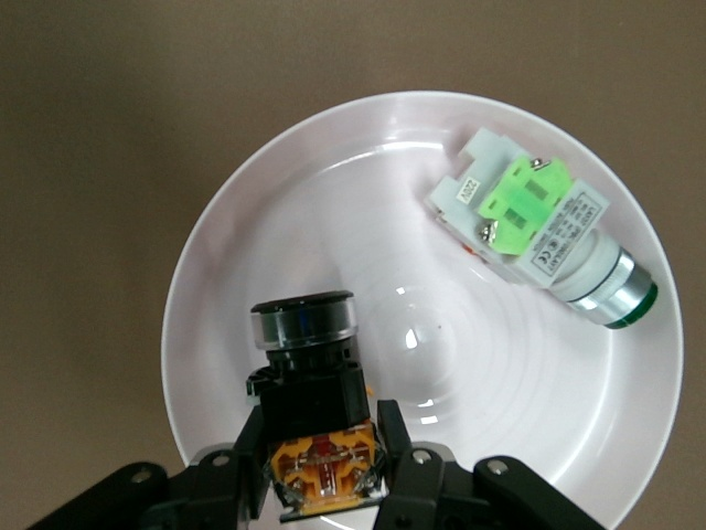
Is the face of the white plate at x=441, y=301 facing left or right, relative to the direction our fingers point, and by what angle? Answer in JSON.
{"direction": "right", "degrees": 3}
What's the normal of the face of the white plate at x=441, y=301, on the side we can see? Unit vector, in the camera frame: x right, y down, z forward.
[0.05, 0.01, -1.00]
